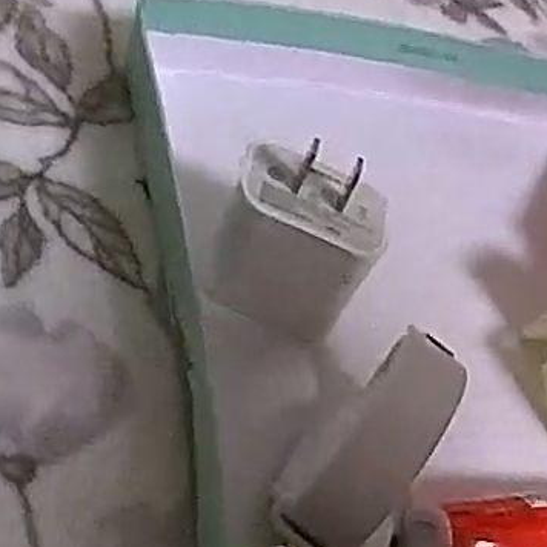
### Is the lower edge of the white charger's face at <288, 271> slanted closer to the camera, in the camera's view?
no

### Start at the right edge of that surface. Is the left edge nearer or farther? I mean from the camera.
farther

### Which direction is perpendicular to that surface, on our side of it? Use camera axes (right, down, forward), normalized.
[-0.19, 0.74, -0.65]

